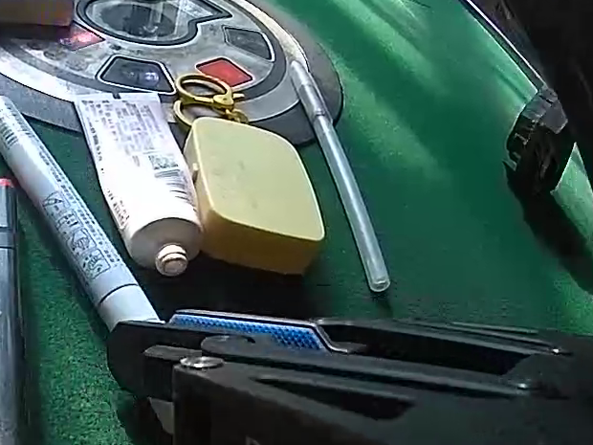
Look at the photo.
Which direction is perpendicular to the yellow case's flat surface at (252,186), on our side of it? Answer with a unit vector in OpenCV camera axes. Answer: [0.42, -0.67, -0.61]
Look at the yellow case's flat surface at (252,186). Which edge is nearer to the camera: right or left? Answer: left
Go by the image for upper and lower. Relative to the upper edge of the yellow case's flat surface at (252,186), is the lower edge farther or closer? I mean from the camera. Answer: closer
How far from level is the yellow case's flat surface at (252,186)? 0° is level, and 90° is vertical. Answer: 2 degrees
